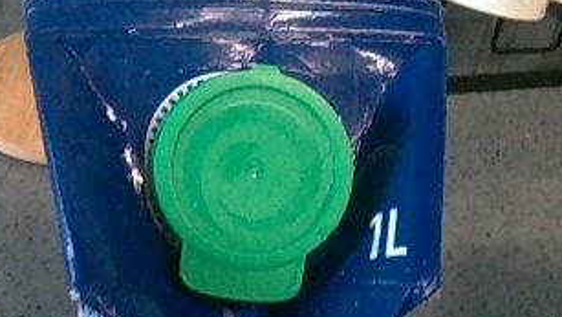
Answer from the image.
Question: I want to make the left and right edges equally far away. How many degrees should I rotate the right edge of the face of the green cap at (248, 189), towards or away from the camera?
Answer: Turn it 8 deg towards the camera.

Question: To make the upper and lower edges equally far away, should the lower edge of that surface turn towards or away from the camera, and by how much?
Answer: Turn it 6 deg towards the camera.

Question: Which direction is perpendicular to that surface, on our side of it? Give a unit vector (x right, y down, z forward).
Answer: [0.18, 0.07, -0.98]

